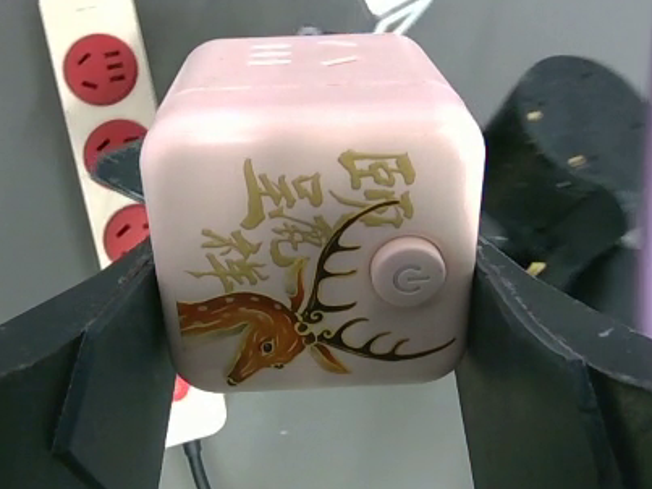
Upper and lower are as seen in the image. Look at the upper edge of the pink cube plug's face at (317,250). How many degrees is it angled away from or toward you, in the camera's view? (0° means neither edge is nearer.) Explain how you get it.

Normal (right, down, forward): x=0.05, y=0.48, z=-0.88
Result: 29 degrees toward

